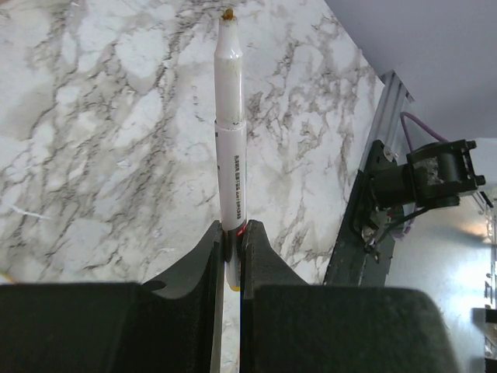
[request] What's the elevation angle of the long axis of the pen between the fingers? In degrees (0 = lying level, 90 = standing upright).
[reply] 41 deg
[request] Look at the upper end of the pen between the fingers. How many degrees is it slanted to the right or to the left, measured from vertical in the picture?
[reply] 2 deg to the left
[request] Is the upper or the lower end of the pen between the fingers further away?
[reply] the lower end
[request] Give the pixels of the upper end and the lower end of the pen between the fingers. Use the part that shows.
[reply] (226, 8) and (235, 291)
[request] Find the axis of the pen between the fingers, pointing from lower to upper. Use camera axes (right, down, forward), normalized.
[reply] (0.01, -0.78, -0.62)
